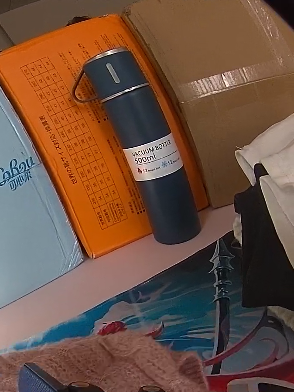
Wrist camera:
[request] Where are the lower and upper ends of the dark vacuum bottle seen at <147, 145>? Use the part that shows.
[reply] <180, 242> and <100, 53>
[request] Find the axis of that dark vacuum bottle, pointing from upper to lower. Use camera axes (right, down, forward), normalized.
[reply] [0.32, 0.91, 0.26]
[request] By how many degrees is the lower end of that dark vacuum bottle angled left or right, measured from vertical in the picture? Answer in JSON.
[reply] {"direction": "right", "degrees": 23}
